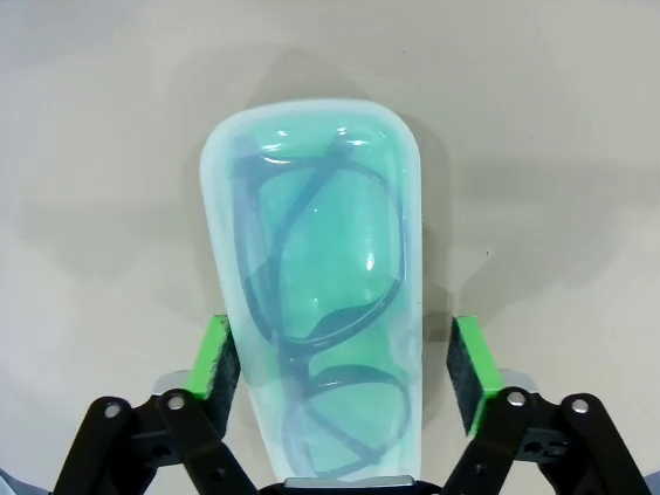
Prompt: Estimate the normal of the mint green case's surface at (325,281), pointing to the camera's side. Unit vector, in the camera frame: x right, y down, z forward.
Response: x=0.00, y=0.30, z=-0.95

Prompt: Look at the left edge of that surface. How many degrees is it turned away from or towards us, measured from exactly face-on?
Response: away from us by 1°

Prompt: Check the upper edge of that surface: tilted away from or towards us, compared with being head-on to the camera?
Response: towards us

